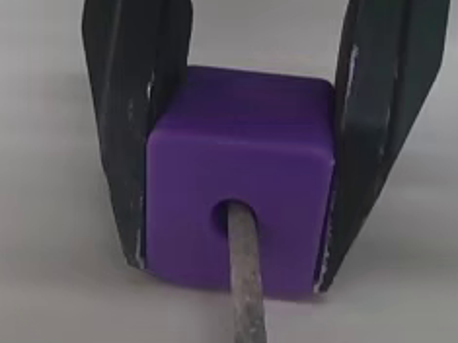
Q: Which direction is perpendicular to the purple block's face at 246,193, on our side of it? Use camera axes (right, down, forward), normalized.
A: (-0.11, 0.40, -0.91)
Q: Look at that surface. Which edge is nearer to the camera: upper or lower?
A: Upper.
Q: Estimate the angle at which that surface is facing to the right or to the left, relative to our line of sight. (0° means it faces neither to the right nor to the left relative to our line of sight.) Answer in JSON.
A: {"direction": "left", "degrees": 6}
